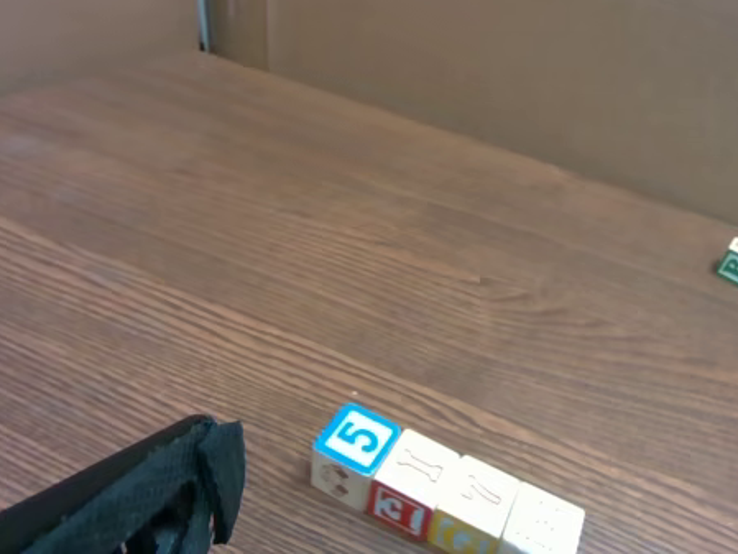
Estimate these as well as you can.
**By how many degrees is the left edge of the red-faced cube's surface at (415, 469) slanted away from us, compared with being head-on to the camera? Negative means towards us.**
-9

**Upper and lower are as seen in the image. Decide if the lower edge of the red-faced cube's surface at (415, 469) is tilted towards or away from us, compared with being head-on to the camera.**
towards

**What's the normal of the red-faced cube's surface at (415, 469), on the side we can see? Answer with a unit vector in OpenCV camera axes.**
[0.10, -0.77, -0.64]

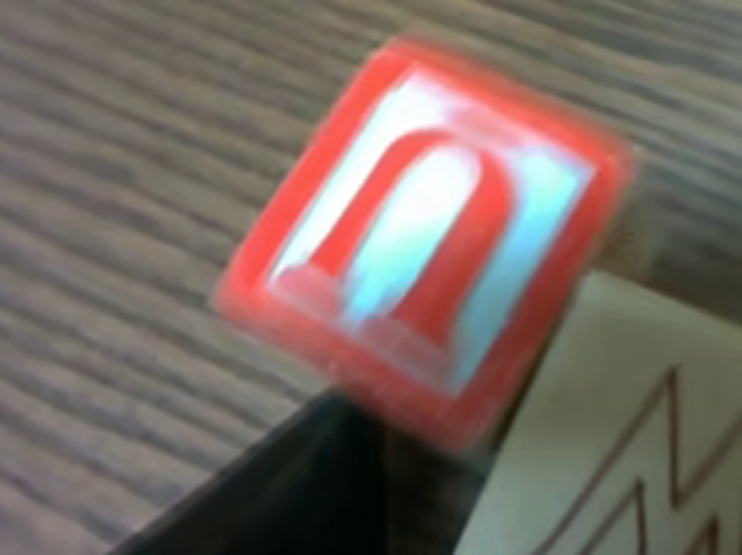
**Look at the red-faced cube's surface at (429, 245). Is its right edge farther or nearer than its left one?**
nearer

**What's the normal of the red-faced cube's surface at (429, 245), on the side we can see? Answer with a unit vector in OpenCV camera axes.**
[-0.38, -0.15, -0.91]

